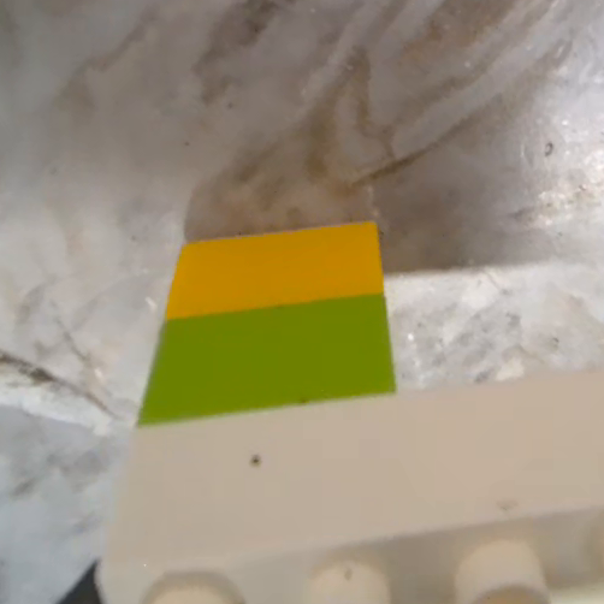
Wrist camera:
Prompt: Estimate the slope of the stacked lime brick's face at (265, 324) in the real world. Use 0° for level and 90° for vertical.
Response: 89 deg

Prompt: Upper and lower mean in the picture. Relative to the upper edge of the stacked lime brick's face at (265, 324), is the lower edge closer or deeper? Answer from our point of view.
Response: closer

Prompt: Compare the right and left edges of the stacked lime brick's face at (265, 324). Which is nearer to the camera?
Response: the right edge

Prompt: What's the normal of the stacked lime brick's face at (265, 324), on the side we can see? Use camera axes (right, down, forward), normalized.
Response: x=-0.12, y=-0.79, z=-0.60

